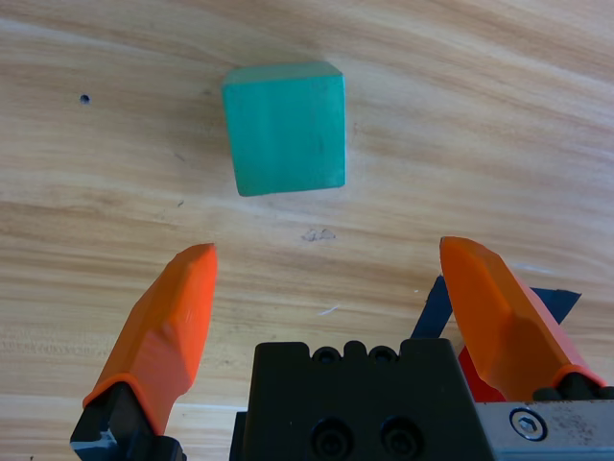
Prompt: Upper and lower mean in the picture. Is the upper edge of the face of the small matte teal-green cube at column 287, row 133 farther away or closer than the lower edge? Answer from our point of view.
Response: closer

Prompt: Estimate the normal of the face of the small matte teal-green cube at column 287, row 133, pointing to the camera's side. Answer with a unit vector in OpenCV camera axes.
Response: x=0.11, y=0.48, z=-0.87

